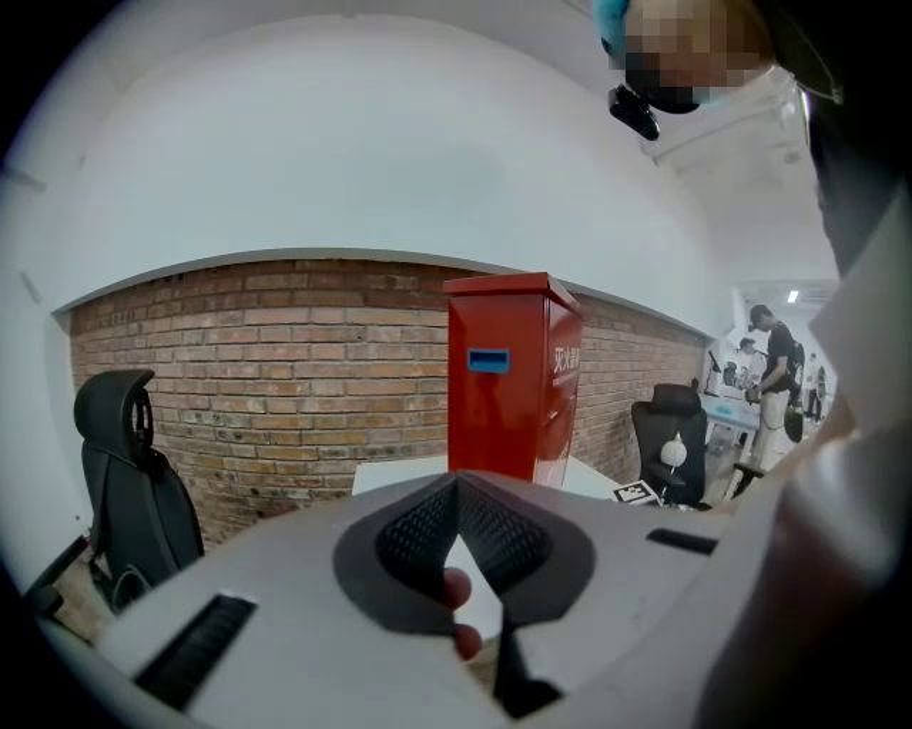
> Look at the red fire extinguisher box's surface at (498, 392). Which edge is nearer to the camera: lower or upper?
upper
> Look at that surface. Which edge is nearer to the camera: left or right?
right
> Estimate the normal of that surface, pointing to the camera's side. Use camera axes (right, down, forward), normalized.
x=-0.63, y=0.07, z=-0.77
